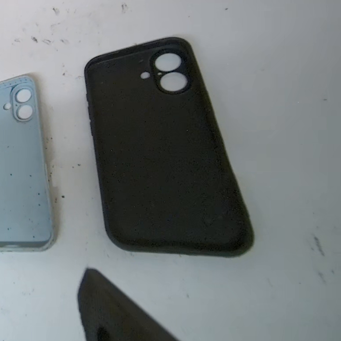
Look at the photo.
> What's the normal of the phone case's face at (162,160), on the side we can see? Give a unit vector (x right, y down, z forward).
[0.04, -0.34, -0.94]
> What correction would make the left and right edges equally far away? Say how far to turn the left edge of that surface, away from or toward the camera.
Turn it 2° away from the camera.
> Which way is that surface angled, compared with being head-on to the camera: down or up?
Up.
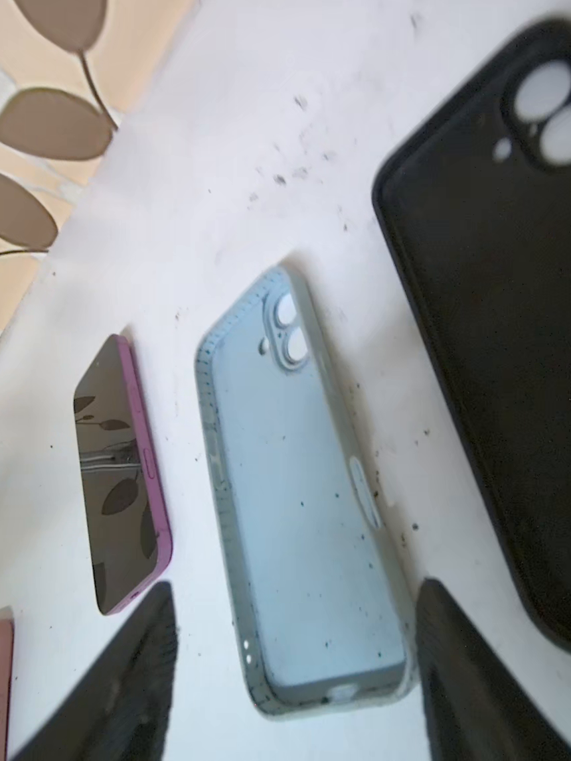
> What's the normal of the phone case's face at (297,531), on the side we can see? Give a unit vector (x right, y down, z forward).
[-0.70, -0.15, -0.70]
